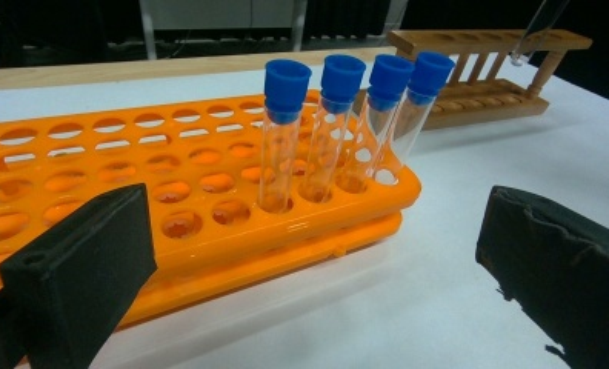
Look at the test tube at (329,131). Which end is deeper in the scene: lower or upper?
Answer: the lower end
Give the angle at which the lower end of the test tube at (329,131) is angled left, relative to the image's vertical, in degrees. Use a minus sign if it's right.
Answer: 13
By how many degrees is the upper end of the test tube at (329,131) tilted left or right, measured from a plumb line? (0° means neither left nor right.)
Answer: left by 1 degree
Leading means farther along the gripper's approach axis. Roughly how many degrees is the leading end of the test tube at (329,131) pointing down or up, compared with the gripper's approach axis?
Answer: down by 62 degrees
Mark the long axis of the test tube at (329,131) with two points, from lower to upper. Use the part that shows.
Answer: (313,202) and (346,55)
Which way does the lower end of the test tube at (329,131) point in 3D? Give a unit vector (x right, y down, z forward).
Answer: x=-0.13, y=0.70, z=0.71
